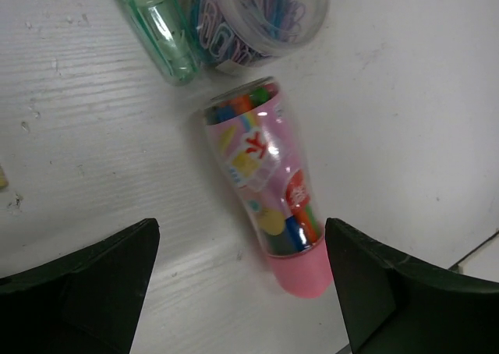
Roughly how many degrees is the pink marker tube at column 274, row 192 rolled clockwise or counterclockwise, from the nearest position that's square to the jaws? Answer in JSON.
{"direction": "counterclockwise", "degrees": 21}
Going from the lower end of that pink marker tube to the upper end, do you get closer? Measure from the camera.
Yes.
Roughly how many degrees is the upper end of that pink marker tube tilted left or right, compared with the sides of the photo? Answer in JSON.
{"direction": "left", "degrees": 19}
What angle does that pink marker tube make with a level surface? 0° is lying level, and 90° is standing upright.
5°.
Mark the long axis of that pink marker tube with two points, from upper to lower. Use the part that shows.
column 238, row 88 and column 312, row 298
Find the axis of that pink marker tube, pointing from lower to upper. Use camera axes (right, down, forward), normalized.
(-0.34, -0.88, -0.33)
